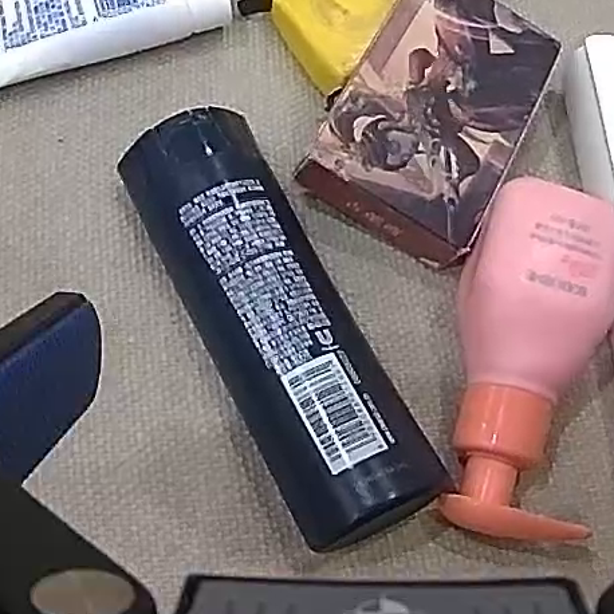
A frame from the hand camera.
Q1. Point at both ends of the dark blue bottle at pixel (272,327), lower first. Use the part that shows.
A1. (384,531) and (168,118)

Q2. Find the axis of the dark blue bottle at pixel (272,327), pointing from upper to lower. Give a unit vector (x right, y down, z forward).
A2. x=0.44, y=0.83, z=-0.34

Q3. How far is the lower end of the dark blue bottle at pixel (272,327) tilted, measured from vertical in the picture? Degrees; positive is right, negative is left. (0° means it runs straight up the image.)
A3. 28

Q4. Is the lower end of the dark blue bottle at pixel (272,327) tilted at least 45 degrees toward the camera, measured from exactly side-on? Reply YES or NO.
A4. NO

